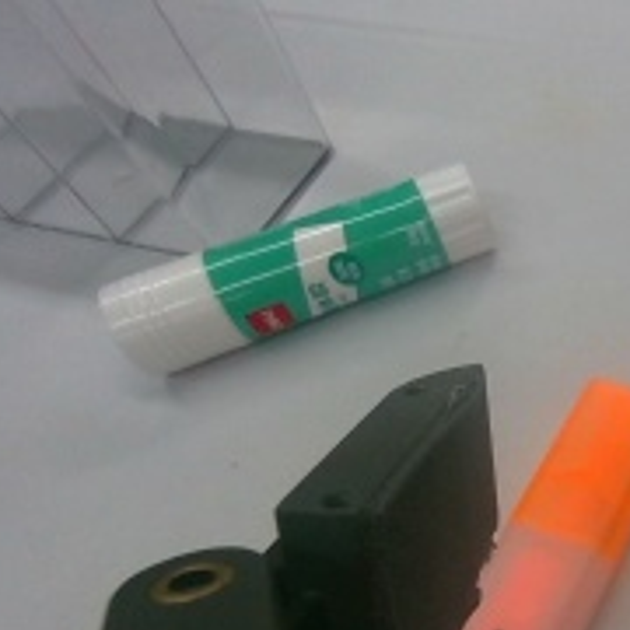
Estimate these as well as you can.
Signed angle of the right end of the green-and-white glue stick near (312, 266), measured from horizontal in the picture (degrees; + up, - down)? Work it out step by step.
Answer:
Ends: right (481, 200); left (117, 342)
Result: 21
